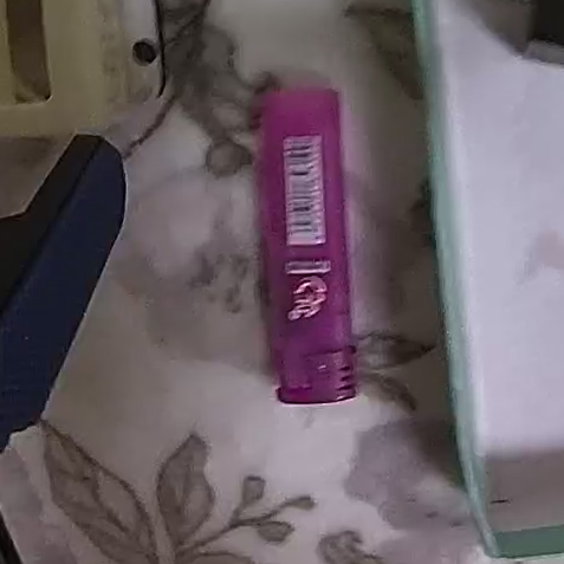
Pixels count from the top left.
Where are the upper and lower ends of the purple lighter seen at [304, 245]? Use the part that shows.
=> [299, 84] and [311, 404]
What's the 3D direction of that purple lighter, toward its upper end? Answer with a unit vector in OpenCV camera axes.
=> (-0.03, -0.99, -0.12)
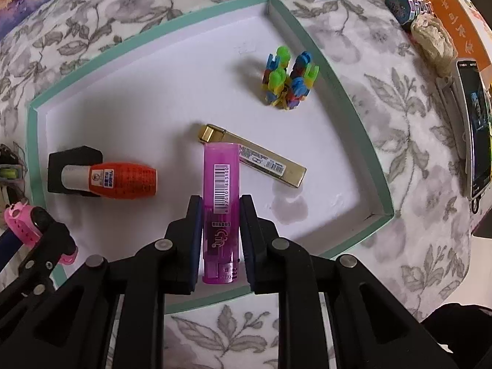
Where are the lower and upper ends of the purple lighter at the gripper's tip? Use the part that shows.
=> [221, 284] and [221, 142]
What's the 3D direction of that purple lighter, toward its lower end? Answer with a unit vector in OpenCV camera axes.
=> (0.01, 1.00, 0.03)
